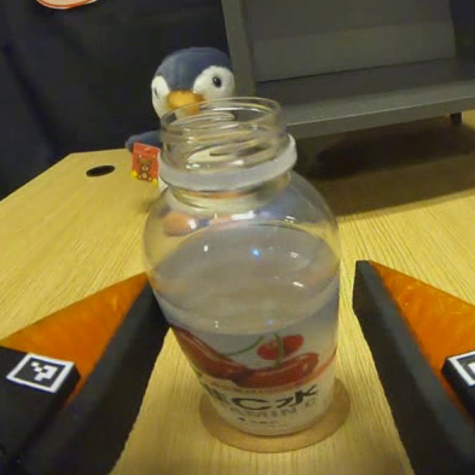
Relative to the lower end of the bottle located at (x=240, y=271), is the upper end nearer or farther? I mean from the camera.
Nearer.
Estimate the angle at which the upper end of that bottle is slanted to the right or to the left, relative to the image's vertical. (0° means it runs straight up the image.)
11° to the left.
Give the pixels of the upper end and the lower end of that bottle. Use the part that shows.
(x=212, y=100) and (x=277, y=435)
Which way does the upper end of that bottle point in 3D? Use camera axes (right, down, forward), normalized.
x=-0.14, y=-0.92, z=-0.37
